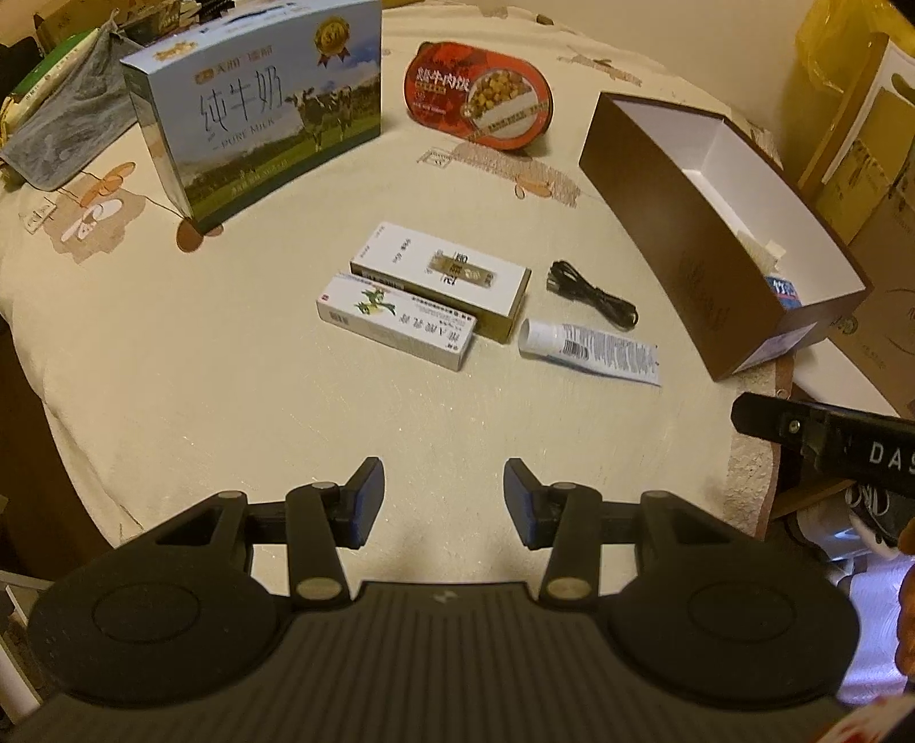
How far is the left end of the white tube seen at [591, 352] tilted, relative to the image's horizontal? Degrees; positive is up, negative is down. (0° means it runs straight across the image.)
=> 14
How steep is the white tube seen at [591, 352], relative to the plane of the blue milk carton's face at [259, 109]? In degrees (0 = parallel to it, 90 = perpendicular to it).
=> 50 deg.
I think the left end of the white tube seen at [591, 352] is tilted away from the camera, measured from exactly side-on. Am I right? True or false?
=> False.
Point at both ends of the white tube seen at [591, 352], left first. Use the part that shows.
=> [518, 334] and [663, 370]
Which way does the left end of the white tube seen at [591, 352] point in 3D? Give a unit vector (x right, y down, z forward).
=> (-0.95, -0.19, -0.24)
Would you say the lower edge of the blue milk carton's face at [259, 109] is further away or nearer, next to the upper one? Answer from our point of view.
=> Further away.
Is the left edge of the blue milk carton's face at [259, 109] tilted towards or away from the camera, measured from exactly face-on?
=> Towards the camera.
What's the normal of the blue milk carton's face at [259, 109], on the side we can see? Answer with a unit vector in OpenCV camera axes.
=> (0.75, 0.61, -0.26)
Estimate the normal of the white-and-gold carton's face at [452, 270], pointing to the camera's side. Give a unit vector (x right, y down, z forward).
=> (0.09, -0.46, -0.88)
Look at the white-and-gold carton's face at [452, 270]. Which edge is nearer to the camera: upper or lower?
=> The lower edge.
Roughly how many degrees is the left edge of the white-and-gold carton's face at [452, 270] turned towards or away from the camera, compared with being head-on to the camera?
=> 6 deg towards the camera.
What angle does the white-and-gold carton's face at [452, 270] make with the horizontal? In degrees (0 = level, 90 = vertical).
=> 1 deg.
